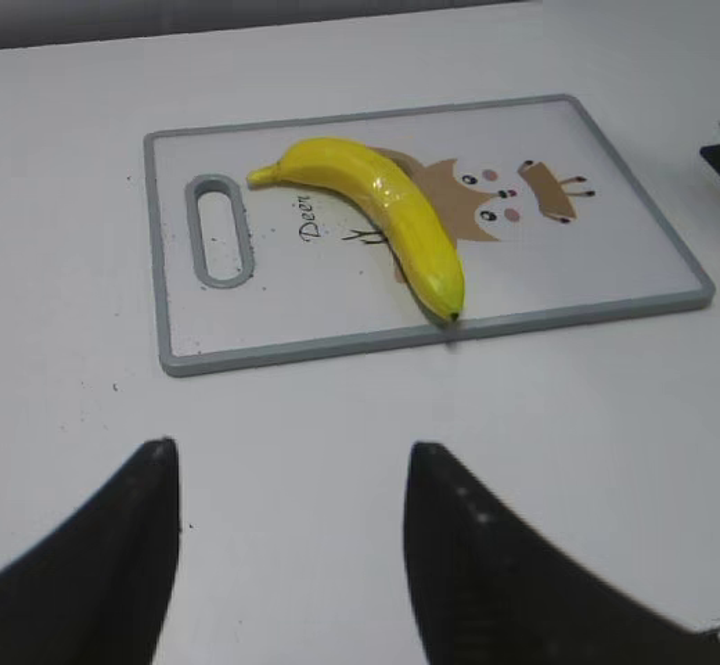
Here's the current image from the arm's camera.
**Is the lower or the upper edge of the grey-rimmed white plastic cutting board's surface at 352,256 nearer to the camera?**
Lower.

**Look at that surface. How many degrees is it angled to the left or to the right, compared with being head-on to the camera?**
Right by 7 degrees.

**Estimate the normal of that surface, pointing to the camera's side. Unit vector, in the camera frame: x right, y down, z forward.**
[0.10, -0.58, -0.81]

